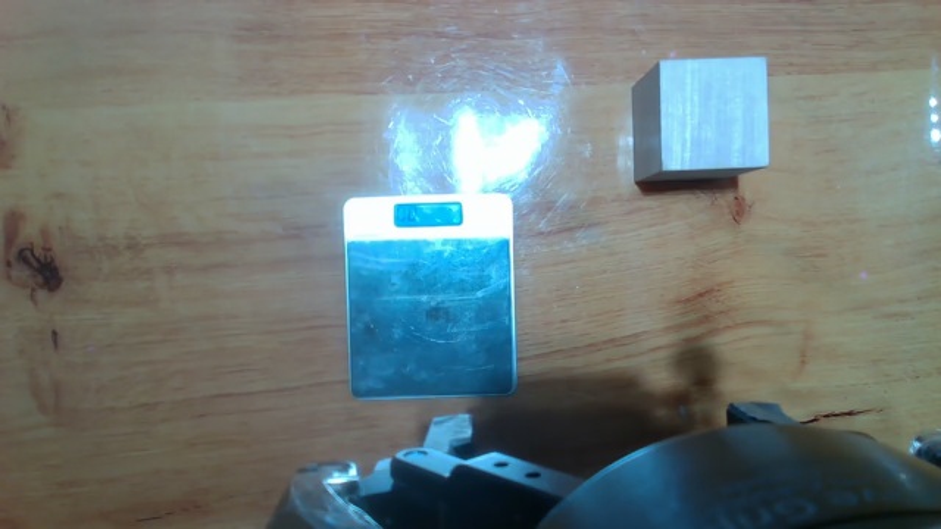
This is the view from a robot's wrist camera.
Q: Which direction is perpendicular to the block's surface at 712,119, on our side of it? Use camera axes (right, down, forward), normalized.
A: x=-0.01, y=0.02, z=-1.00
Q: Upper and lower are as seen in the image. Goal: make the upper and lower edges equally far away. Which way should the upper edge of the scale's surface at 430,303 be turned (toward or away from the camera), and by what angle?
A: Turn it away from the camera by 4°
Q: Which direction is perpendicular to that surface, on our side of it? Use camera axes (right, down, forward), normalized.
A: x=0.02, y=0.01, z=-1.00
